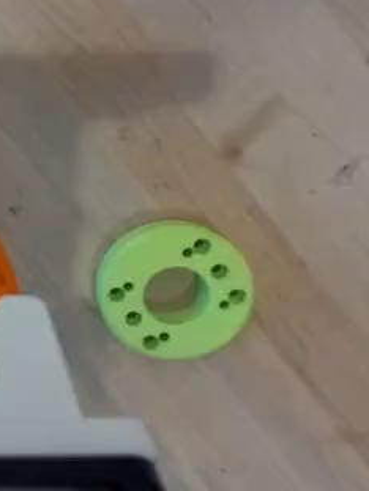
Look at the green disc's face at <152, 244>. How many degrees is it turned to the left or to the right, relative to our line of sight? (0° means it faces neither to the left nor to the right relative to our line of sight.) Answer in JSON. {"direction": "right", "degrees": 15}
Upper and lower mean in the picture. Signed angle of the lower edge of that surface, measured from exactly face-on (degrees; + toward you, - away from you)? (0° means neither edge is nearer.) -18
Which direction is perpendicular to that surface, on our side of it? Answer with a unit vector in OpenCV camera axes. x=0.29, y=0.30, z=-0.91
